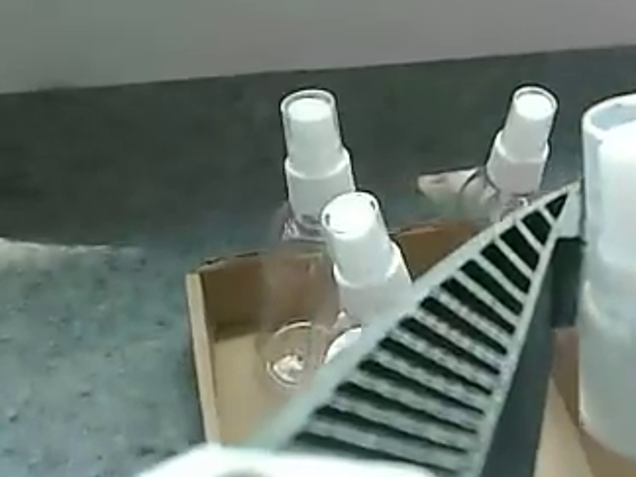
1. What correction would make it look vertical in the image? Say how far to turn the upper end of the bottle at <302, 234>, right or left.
Turn it left by 9 degrees.
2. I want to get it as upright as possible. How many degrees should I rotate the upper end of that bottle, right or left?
Turn it left by 3 degrees.
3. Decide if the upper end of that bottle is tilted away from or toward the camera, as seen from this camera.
Toward.
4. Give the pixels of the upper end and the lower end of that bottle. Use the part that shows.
<324, 91> and <278, 387>
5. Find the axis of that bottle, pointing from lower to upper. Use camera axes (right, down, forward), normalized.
x=0.09, y=-0.67, z=-0.73
